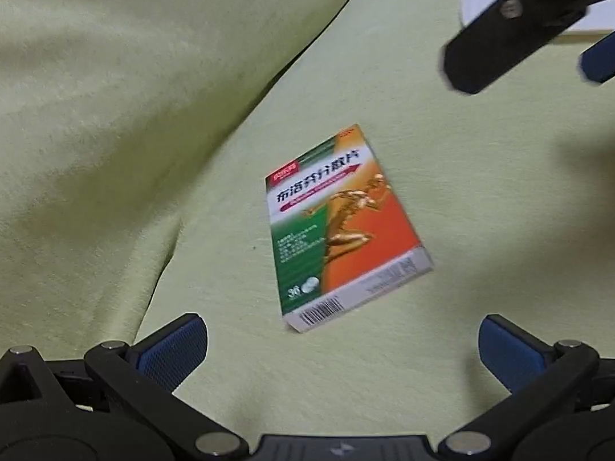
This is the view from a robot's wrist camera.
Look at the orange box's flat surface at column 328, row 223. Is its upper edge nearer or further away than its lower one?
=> further away
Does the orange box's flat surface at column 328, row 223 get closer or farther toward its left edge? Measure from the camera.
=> farther
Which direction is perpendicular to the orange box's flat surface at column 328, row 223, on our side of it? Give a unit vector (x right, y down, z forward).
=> x=-0.53, y=-0.57, z=-0.63
